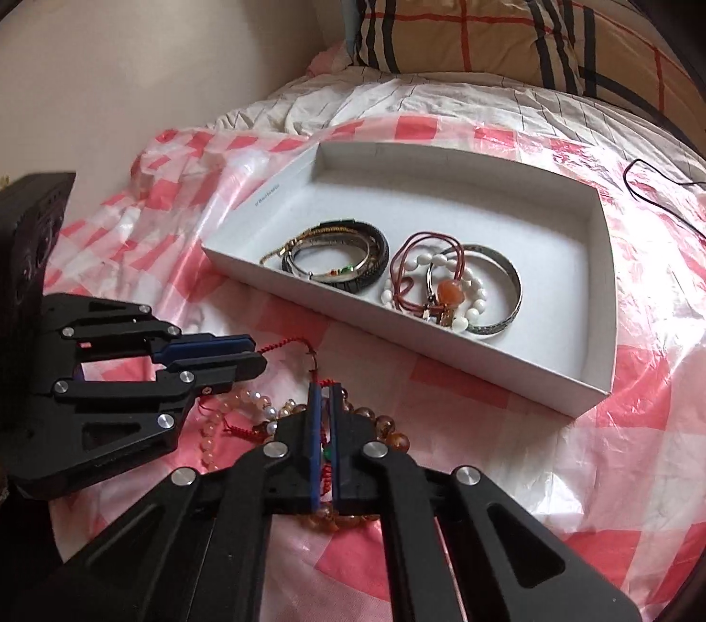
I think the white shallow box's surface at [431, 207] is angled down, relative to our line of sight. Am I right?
No

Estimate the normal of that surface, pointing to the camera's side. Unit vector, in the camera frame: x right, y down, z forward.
x=-0.21, y=-0.56, z=-0.80

